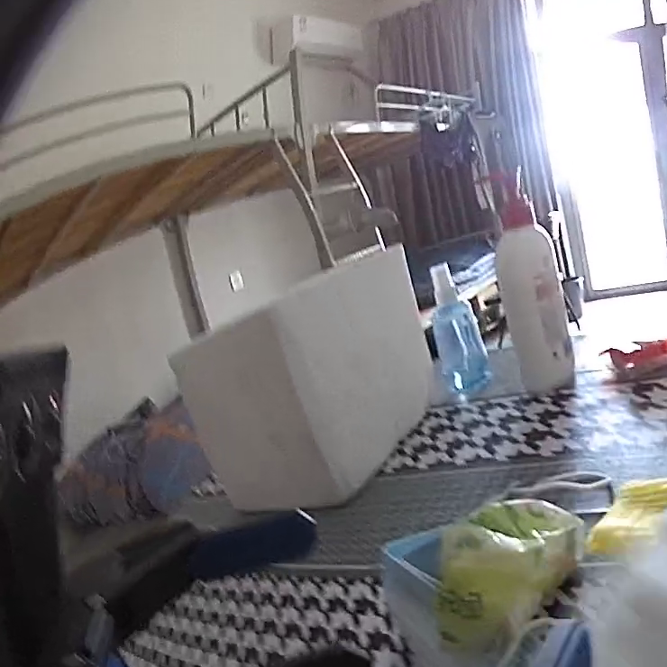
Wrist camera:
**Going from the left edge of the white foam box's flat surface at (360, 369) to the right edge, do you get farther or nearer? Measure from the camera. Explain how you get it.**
Normal (right, down, forward): [0.71, -0.16, -0.68]
Result: farther

